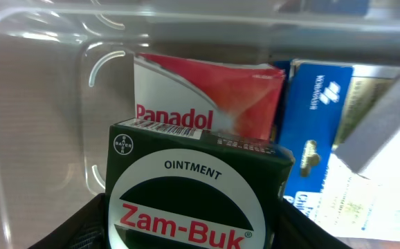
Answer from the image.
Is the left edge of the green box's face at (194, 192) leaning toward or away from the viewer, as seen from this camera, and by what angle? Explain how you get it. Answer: Normal (right, down, forward): (-0.06, 0.11, -0.99)
Result: Away by 6°
